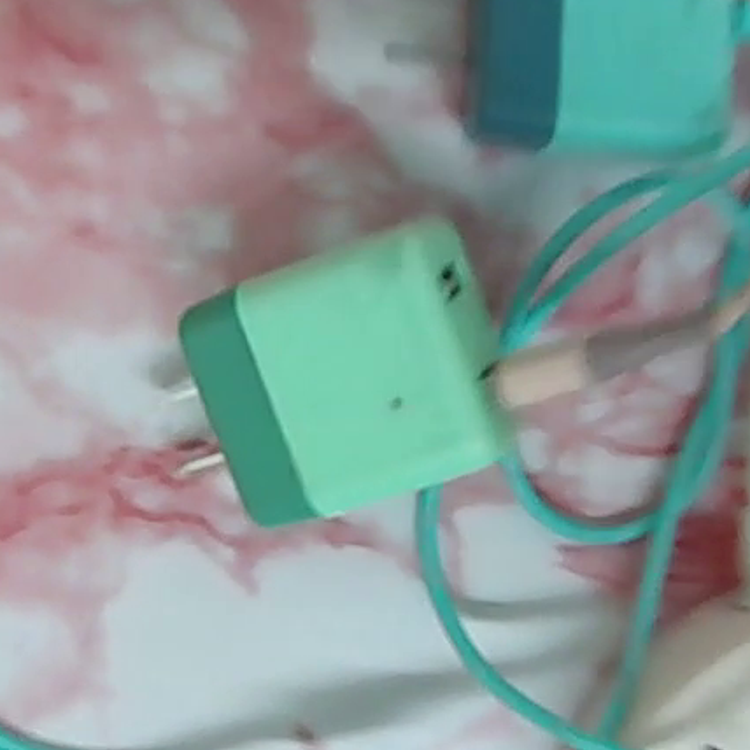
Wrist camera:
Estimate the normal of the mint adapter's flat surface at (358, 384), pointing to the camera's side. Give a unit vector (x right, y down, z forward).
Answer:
(-0.05, 0.24, -0.97)
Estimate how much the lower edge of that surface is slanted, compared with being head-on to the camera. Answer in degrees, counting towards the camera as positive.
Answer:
-14
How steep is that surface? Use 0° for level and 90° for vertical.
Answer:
12 degrees.
